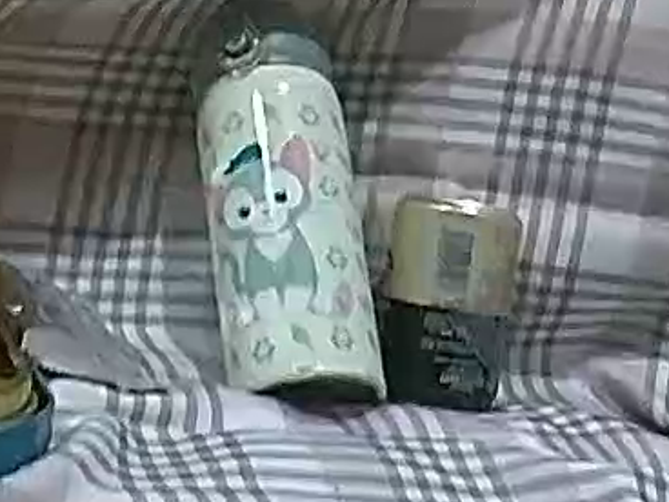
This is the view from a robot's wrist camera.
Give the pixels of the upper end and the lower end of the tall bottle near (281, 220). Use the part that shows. (259, 34) and (301, 409)
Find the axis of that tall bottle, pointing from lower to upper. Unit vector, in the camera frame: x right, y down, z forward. [-0.10, -0.90, 0.43]
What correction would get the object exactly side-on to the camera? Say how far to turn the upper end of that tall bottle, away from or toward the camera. Turn it toward the camera by 27°
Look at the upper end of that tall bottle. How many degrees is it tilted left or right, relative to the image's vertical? Left by 7°
